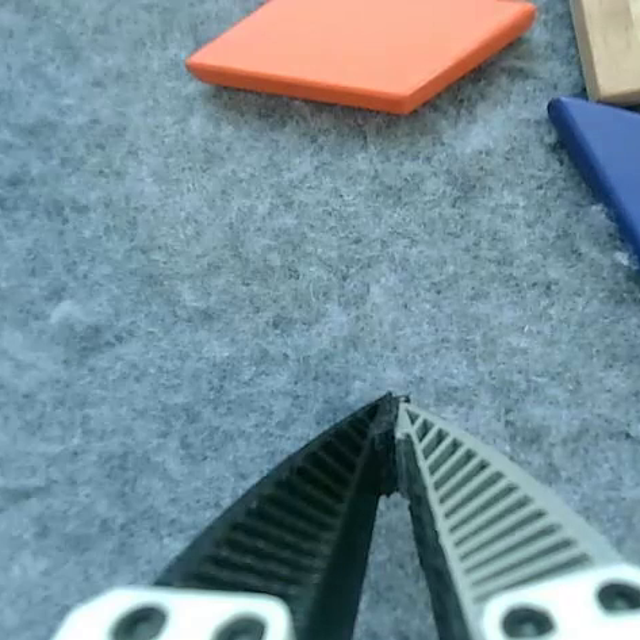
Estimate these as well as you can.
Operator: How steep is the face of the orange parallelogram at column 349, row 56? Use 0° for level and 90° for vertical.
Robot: 0°
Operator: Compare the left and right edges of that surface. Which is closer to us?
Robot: Right
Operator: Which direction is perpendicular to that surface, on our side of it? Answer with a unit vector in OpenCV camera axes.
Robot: (-0.25, -0.06, -0.97)
